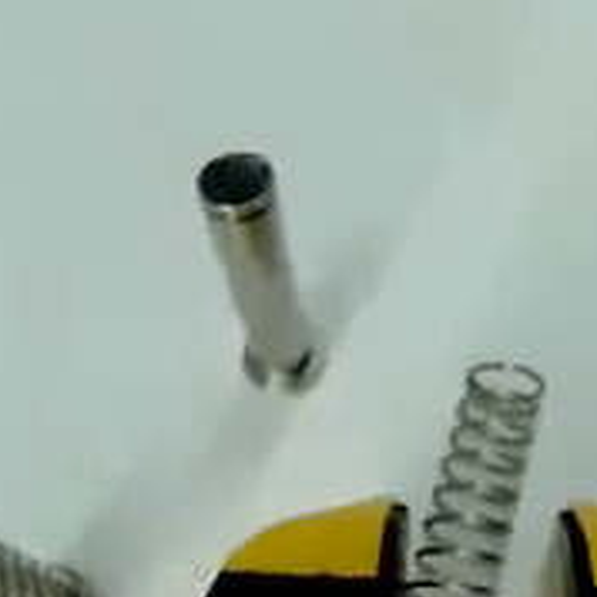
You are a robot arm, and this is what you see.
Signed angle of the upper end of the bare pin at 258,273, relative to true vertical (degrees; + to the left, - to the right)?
0
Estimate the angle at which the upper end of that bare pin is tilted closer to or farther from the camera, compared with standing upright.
0°.
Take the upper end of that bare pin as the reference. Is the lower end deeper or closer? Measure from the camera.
Deeper.
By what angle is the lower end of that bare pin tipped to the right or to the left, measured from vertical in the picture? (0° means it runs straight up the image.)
To the right by 14°.
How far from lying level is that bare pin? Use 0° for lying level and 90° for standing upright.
89°.
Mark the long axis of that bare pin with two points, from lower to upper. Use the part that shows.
292,392 and 230,152
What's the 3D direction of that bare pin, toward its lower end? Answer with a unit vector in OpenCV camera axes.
[0.10, 0.51, 0.85]
